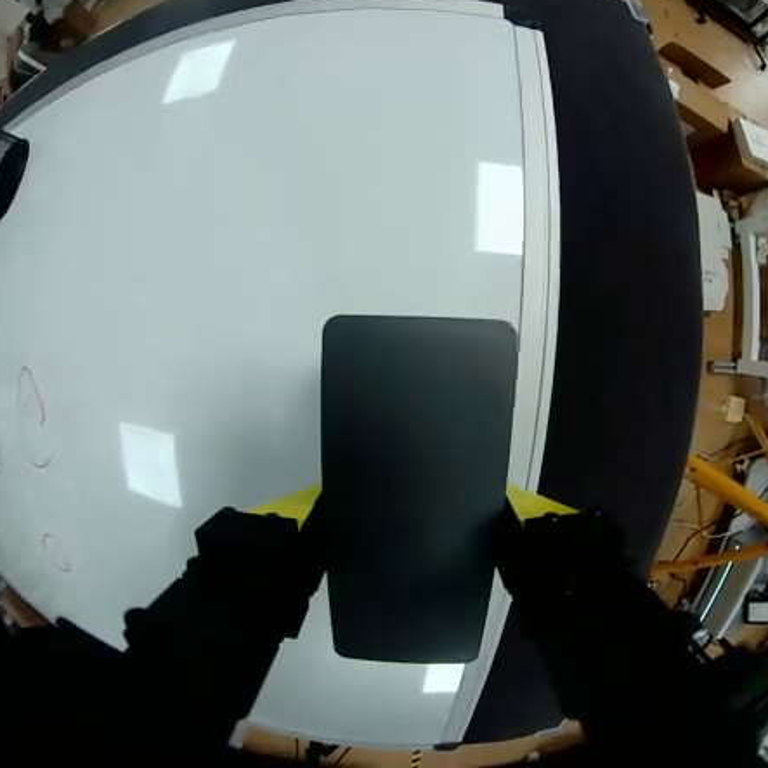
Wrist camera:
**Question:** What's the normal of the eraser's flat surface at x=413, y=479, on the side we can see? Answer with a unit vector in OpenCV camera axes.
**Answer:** [-0.10, 0.09, -0.99]

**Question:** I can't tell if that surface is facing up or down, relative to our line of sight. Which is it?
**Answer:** down

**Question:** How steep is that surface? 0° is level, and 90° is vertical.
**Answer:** 4°

